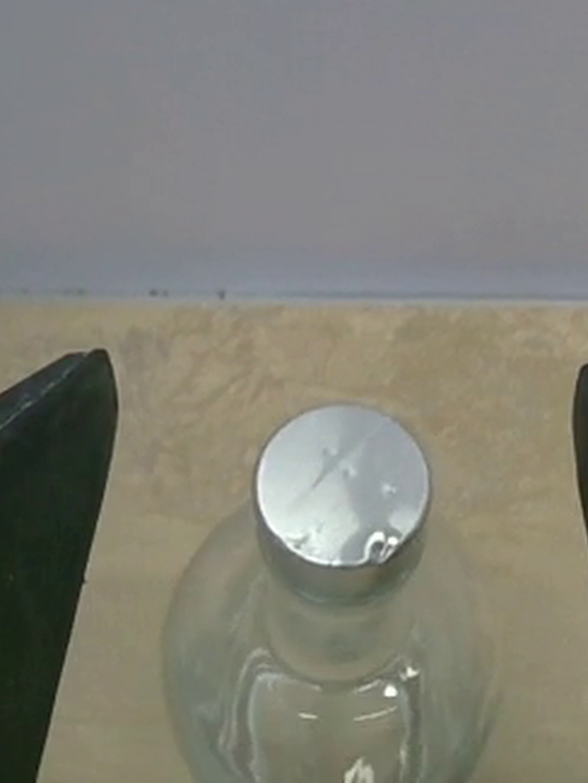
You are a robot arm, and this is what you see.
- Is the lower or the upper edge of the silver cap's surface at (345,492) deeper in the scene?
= upper
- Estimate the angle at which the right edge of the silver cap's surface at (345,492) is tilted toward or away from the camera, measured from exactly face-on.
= 1 deg toward
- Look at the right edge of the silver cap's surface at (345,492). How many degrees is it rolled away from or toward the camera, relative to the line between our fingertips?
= 0 deg
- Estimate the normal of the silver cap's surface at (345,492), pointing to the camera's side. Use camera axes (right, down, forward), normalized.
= x=-0.06, y=-0.50, z=-0.86
